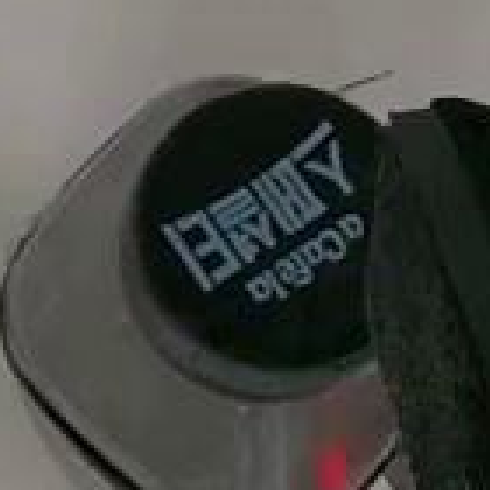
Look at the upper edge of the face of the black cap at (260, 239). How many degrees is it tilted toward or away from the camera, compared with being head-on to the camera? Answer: 14 deg away
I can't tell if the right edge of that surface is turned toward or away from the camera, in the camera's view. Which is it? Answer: away
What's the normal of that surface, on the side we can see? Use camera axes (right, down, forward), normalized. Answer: [0.13, -0.23, -0.96]
